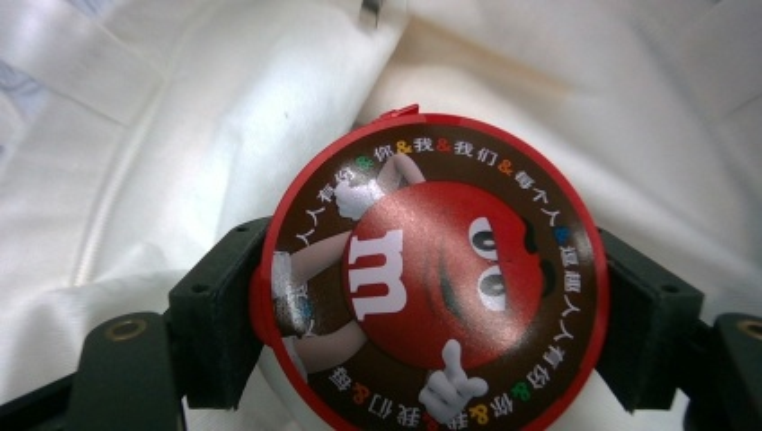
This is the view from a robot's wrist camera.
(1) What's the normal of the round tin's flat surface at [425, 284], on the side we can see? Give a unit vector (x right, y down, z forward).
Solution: x=-0.01, y=-0.23, z=-0.97
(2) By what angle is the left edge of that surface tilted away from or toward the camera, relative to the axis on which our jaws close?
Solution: Away by 1 degree.
